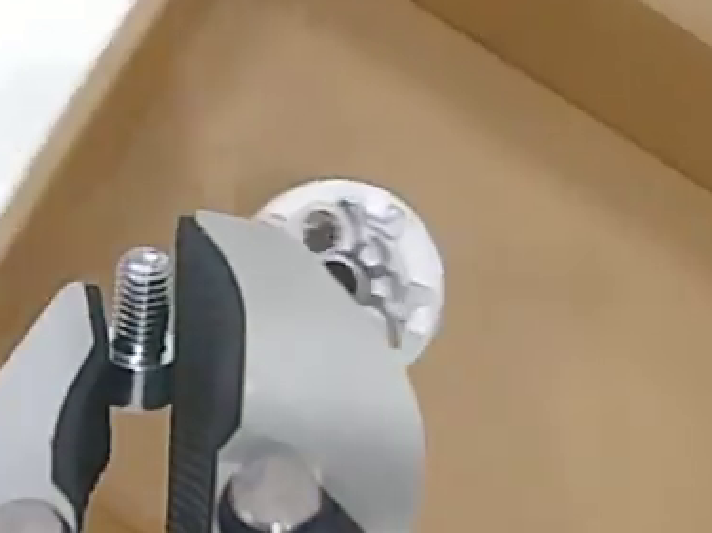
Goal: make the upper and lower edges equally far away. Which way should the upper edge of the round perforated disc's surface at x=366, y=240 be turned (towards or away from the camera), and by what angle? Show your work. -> Normal (right, down, forward): x=-0.03, y=-0.09, z=-1.00
Result: Turn it 7 deg towards the camera
